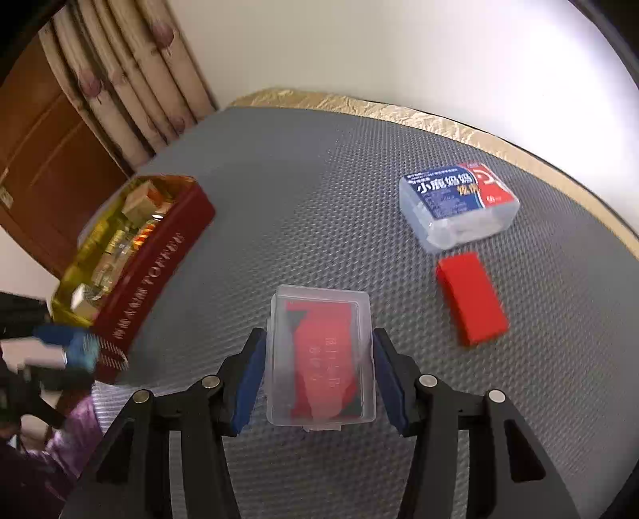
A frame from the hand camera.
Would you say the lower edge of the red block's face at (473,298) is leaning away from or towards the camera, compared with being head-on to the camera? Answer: Towards the camera
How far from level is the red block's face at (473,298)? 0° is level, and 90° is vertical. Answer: 2°
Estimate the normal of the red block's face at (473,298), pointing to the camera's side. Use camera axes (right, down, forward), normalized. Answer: (-0.19, -0.55, -0.81)
